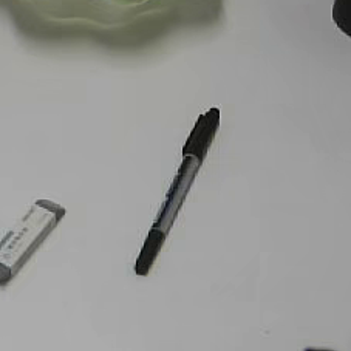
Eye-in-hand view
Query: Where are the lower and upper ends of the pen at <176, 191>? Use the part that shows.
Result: <140, 274> and <214, 107>
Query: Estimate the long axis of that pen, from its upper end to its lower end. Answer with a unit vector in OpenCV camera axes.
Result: (-0.31, 0.70, -0.64)
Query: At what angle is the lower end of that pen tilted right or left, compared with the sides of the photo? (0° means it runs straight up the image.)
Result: 24° left
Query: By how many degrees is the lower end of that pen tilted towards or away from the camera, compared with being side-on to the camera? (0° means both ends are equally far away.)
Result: 40° towards
